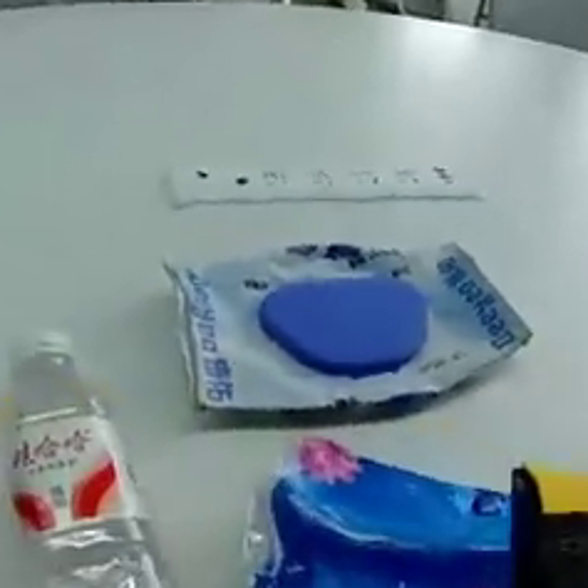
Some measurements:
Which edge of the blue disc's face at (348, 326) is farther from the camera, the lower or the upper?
upper
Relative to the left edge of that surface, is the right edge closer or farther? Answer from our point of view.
farther
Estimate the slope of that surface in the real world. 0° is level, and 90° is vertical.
2°
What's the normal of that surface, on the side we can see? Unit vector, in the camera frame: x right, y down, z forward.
x=0.19, y=-0.70, z=-0.69
